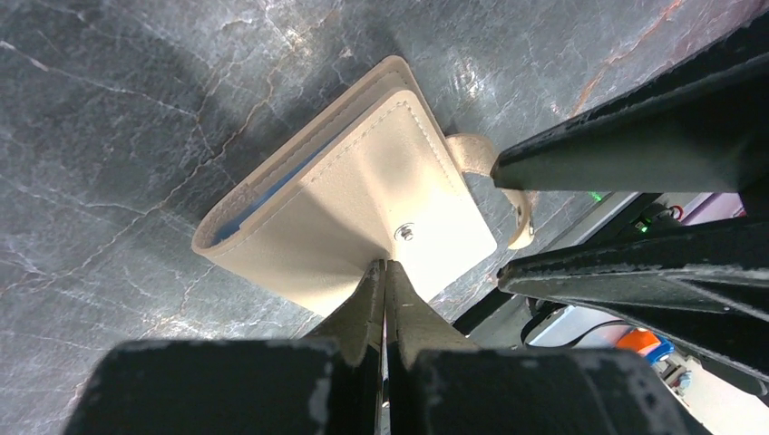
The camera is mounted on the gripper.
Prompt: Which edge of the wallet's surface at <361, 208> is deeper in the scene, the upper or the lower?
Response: the lower edge

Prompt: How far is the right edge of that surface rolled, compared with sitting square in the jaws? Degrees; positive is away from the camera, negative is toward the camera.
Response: 26

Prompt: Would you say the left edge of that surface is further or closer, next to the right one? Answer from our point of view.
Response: closer

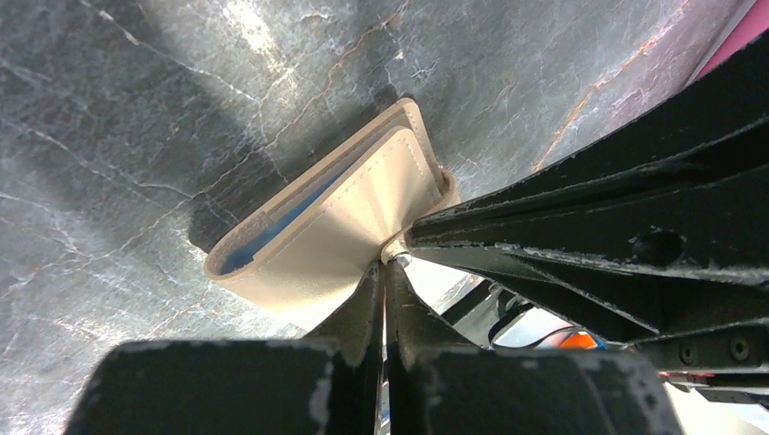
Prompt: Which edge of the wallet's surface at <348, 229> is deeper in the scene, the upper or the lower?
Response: the lower edge

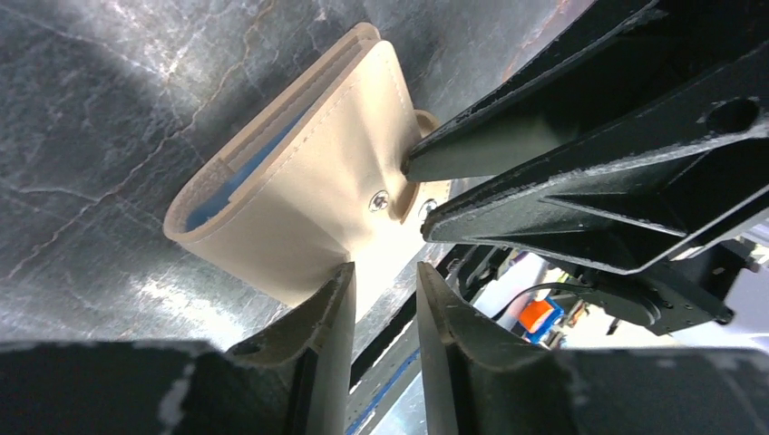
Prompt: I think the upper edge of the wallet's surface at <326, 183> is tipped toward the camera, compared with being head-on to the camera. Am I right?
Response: yes

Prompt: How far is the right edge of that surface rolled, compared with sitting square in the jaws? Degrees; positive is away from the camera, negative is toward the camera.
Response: 45

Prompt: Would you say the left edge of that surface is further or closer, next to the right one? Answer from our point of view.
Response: closer

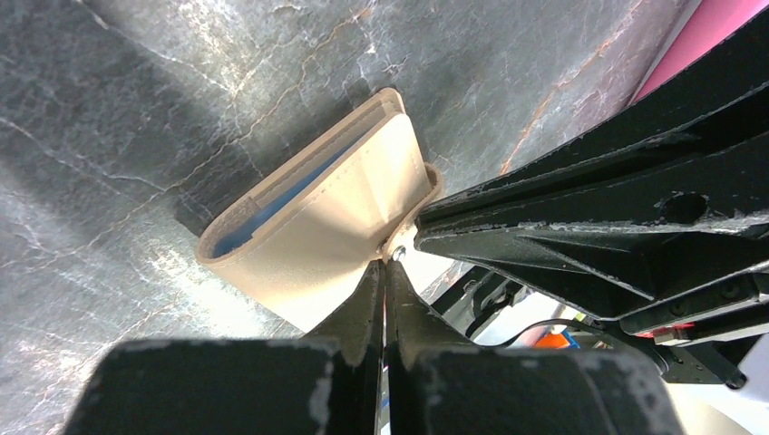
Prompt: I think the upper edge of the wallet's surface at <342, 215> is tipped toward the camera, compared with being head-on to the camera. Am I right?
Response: yes

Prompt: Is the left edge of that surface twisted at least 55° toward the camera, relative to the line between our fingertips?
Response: no

